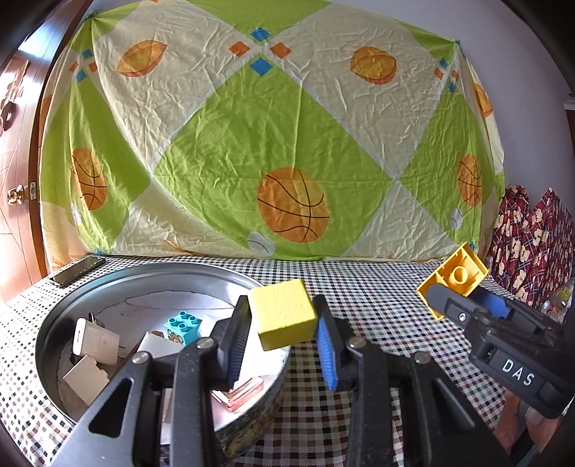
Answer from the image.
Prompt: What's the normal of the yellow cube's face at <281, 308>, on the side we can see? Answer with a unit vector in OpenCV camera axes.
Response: x=-0.01, y=-0.71, z=-0.70

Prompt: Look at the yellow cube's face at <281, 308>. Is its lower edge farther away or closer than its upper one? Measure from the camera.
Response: closer

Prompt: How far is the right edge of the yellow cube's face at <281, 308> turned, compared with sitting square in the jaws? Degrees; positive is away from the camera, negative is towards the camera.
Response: -3

